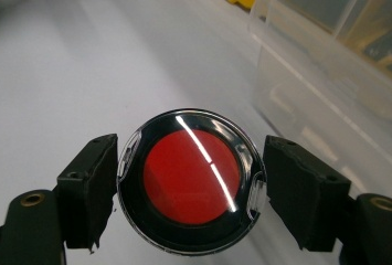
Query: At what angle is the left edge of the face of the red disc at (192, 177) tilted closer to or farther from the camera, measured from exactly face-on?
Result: Closer to the camera by 2 deg
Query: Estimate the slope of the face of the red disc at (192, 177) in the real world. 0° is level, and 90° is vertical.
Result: 13 deg
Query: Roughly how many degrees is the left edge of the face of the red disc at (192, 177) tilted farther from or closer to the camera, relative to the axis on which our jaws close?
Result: Farther from the camera by 5 deg
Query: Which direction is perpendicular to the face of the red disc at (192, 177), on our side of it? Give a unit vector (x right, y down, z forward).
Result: [0.04, -0.31, -0.95]
